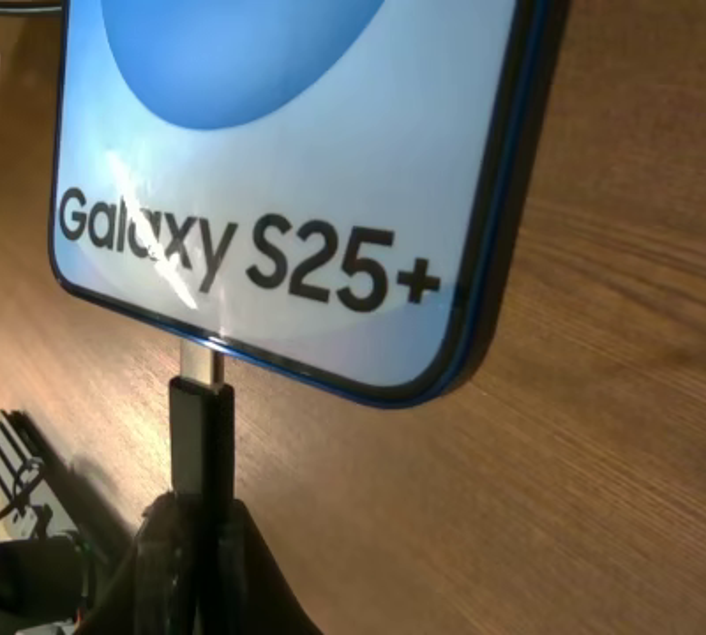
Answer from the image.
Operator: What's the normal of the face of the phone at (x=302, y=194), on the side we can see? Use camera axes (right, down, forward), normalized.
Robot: (-0.47, 0.06, -0.88)
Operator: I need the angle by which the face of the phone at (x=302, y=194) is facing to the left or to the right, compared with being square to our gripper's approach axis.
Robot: To the left by 43°.
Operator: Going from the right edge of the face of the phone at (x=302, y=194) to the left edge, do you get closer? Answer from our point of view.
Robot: No.
